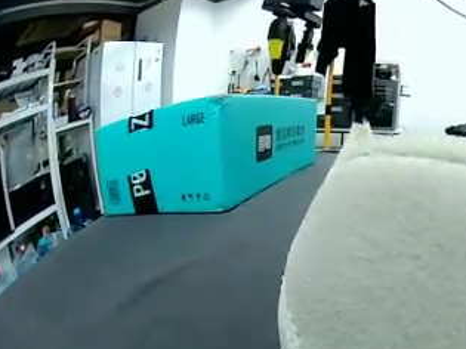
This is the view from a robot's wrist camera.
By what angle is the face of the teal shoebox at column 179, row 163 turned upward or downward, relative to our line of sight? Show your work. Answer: Normal (right, down, forward): (-0.50, 0.22, -0.84)
Result: 15 degrees down
